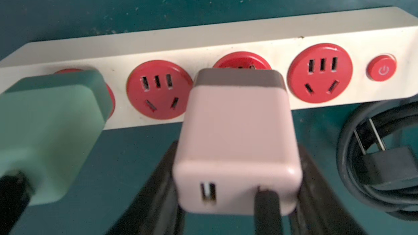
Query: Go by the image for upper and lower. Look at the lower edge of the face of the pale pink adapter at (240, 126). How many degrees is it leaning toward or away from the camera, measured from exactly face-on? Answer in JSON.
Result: {"direction": "toward", "degrees": 39}
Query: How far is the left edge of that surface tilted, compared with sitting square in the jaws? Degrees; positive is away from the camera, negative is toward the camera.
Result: 0
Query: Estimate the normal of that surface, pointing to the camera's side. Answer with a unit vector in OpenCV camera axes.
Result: x=-0.08, y=-0.65, z=-0.75
